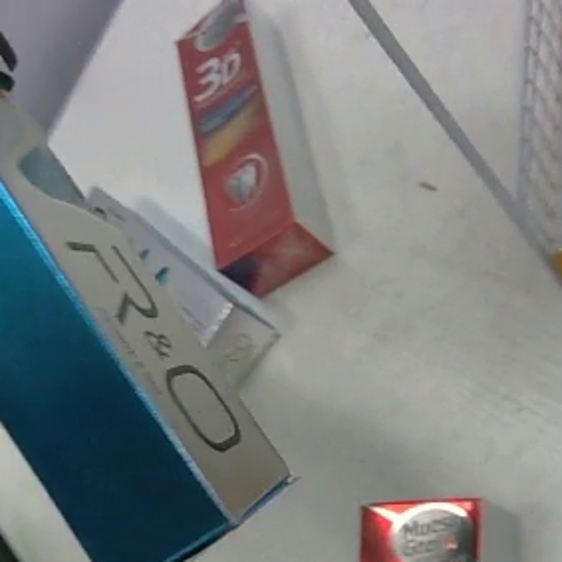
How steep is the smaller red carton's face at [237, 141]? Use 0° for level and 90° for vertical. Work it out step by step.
Normal (right, down, forward): [-0.58, -0.40, -0.71]
Up: [-0.58, -0.40, -0.71]
Result: 1 deg.
